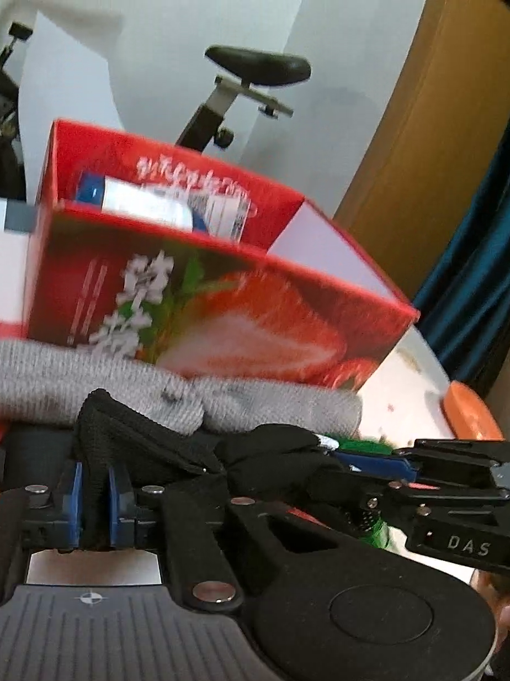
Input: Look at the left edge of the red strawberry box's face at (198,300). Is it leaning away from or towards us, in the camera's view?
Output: towards
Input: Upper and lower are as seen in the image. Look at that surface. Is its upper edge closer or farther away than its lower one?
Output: closer
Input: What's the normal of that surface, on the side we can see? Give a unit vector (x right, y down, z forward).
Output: [0.33, 0.67, -0.67]
